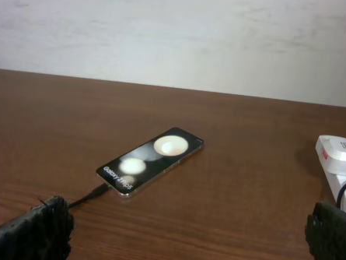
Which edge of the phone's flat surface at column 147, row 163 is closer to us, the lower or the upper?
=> the lower edge
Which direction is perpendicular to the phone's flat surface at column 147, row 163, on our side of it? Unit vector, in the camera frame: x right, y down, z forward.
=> (0.00, -0.85, -0.53)
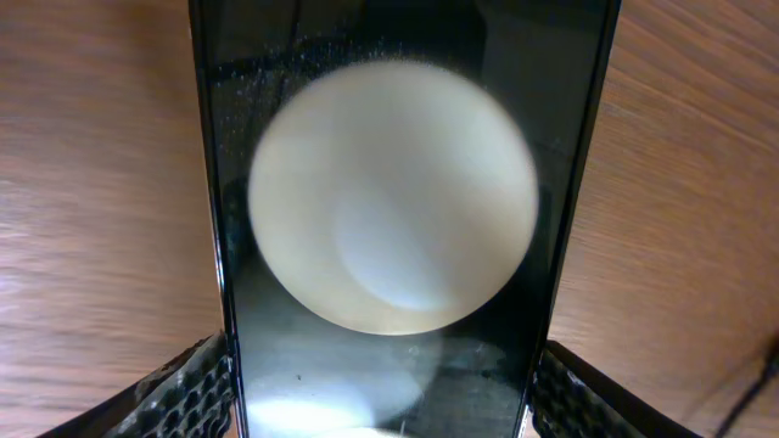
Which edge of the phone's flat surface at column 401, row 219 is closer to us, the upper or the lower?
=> the upper edge
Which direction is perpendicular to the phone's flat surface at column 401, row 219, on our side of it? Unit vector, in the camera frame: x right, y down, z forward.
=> (0.02, 0.33, -0.94)
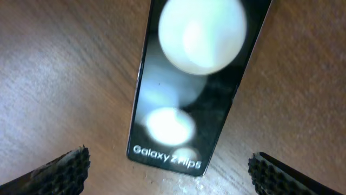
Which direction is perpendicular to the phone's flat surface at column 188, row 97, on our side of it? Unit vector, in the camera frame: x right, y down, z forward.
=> (-0.10, 0.32, -0.94)
